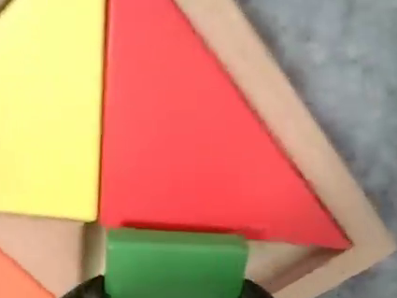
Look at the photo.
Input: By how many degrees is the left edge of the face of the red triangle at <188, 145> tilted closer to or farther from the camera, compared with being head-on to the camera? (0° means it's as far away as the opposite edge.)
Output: closer by 3°
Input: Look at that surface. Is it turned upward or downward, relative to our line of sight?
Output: down
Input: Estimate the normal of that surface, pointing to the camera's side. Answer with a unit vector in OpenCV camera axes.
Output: (0.08, 0.29, -0.95)
